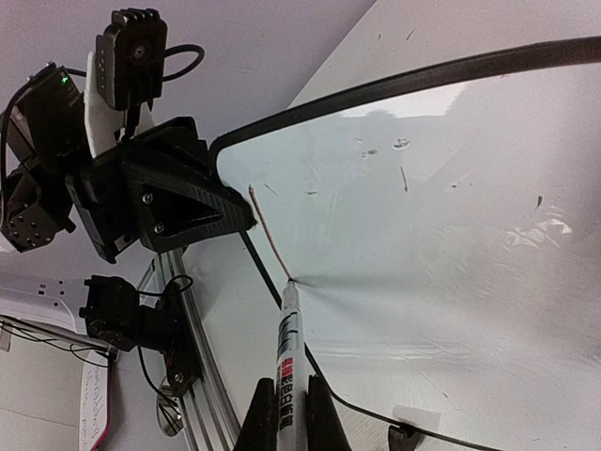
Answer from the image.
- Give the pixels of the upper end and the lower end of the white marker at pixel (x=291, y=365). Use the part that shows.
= (x=291, y=280) and (x=292, y=450)
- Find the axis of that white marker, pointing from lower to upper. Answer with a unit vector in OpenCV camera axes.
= (-0.03, -0.27, 0.96)
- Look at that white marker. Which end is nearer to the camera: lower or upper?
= the lower end
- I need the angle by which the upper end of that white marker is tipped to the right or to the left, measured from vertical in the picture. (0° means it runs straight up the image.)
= 0°
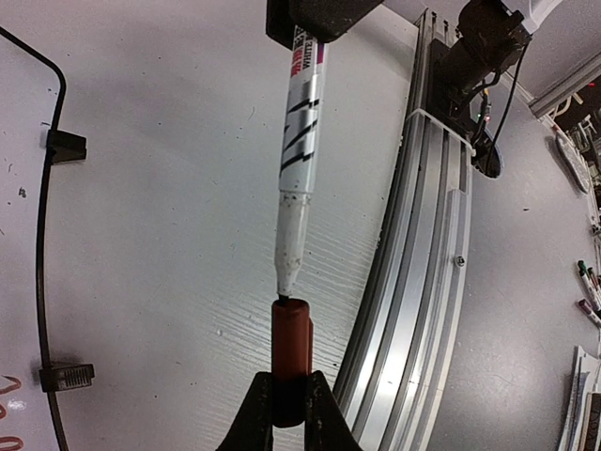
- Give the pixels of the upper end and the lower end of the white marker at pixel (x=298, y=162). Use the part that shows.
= (x=313, y=28) and (x=283, y=295)
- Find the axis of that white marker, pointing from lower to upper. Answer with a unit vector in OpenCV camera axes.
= (0.11, -0.98, -0.14)
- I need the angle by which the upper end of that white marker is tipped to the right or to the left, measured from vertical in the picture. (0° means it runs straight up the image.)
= to the right by 6°
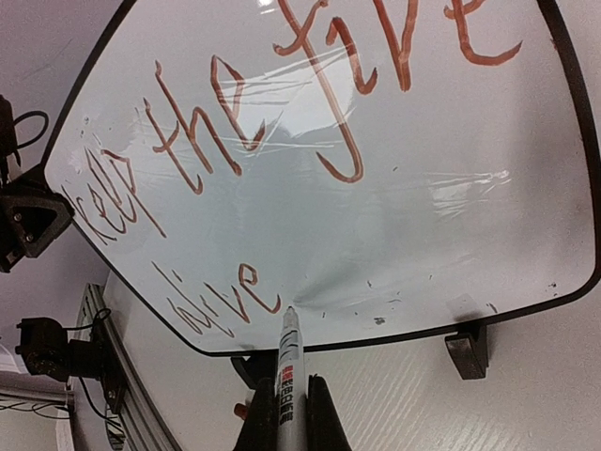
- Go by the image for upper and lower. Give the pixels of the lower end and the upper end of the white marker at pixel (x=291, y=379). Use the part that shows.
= (x=293, y=450) and (x=289, y=307)
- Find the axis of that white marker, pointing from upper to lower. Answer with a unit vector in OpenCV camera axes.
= (0.04, 0.07, -1.00)
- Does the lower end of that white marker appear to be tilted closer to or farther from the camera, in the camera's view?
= closer to the camera
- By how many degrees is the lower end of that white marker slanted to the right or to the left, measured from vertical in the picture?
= to the right by 2°
